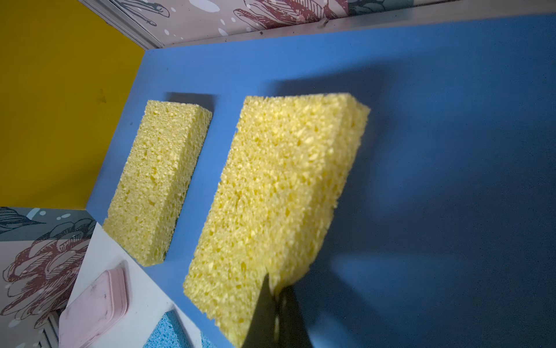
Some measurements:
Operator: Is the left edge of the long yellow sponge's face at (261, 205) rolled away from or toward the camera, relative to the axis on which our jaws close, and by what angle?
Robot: away by 35°
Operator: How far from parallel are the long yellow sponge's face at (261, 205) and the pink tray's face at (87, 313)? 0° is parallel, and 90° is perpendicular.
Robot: 9°
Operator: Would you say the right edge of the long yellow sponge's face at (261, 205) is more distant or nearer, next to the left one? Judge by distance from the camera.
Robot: nearer
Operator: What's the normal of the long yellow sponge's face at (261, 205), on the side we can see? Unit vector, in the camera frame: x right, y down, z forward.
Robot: x=-0.56, y=-0.21, z=-0.80
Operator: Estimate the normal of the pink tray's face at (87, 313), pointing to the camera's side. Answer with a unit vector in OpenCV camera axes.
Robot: x=-0.44, y=-0.20, z=-0.88
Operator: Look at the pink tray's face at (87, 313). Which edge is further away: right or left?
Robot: left
